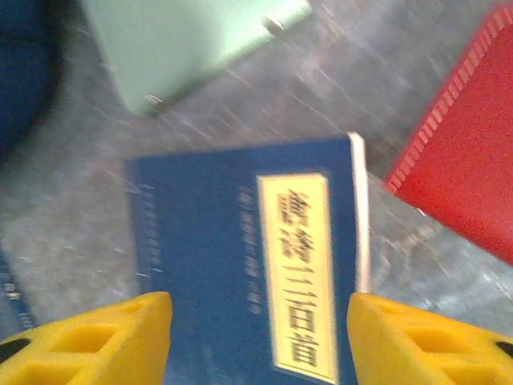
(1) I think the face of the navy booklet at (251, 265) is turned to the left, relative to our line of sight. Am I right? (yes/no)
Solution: Yes
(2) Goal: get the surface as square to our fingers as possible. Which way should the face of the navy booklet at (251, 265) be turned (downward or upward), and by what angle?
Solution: Turn it down by 17°
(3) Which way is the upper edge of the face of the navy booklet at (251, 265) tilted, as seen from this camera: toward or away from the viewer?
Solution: Toward
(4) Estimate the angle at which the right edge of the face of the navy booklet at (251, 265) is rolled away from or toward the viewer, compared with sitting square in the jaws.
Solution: Toward by 27°
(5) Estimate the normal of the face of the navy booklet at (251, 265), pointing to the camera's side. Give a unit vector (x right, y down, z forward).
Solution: (-0.47, 0.15, -0.87)
